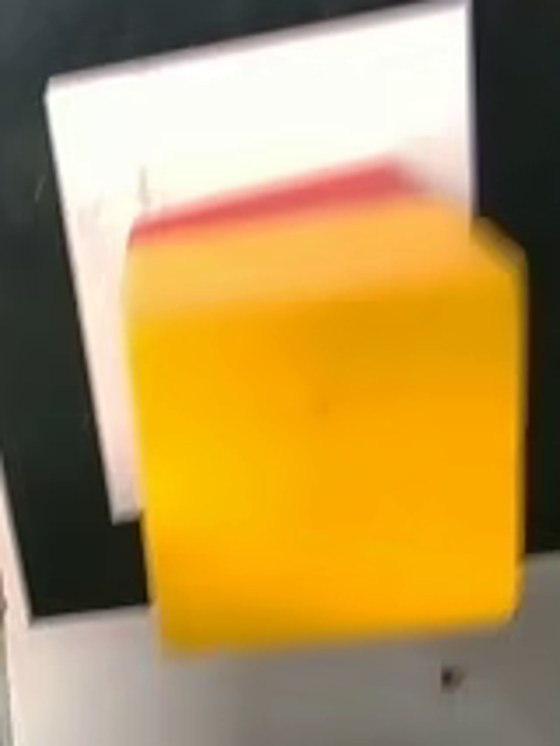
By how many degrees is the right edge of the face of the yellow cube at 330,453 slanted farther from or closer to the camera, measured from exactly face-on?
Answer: Farther from the camera by 6°
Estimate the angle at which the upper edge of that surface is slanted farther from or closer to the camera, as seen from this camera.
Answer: Closer to the camera by 19°
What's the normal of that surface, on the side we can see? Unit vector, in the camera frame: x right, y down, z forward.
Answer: x=0.07, y=0.26, z=-0.96
